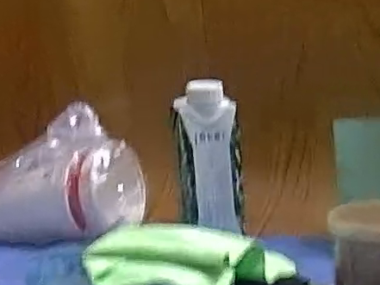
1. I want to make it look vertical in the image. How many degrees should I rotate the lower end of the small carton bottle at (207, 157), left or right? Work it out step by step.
Ends: lower (216, 236); upper (199, 78)
Result: Turn it 6° left
